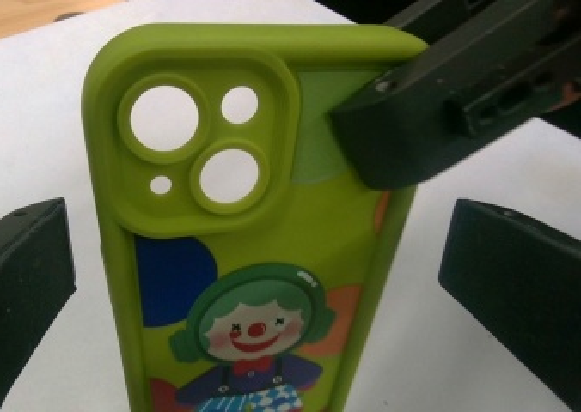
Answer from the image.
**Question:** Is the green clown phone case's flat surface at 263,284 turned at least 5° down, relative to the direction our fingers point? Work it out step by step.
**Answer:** Normal (right, down, forward): x=0.36, y=0.51, z=-0.78
Fingers: x=-0.18, y=-0.30, z=0.94
Result: yes

